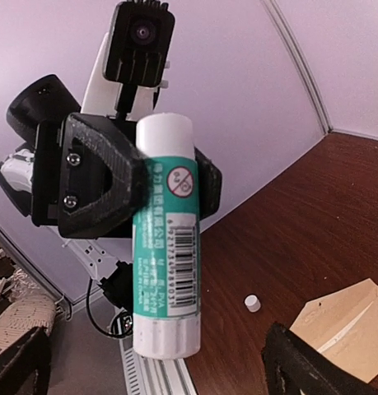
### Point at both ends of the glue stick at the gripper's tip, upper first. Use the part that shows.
[172, 113] and [163, 359]

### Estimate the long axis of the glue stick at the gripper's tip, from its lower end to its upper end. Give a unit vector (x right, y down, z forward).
(0.02, -0.98, 0.19)

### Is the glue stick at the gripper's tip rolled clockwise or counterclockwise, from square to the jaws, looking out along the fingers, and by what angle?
CW by 4 degrees

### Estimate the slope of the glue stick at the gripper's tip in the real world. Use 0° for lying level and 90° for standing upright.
41 degrees

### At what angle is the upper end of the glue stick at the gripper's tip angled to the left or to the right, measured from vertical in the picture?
right by 2 degrees

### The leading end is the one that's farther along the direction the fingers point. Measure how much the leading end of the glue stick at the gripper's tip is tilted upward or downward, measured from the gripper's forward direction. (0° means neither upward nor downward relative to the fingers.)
up by 55 degrees

